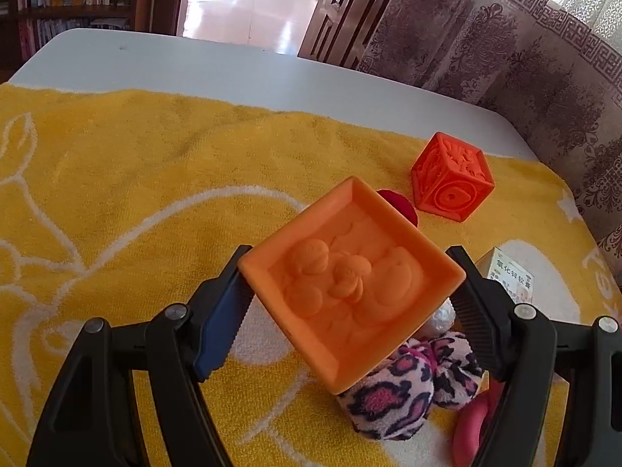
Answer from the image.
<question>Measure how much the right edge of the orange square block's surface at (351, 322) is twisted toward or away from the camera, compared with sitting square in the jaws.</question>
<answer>toward the camera by 5°</answer>
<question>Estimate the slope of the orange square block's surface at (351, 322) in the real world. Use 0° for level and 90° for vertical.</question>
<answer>30°</answer>
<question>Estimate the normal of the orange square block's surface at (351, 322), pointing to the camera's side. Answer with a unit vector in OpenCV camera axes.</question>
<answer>(-0.19, -0.36, -0.91)</answer>
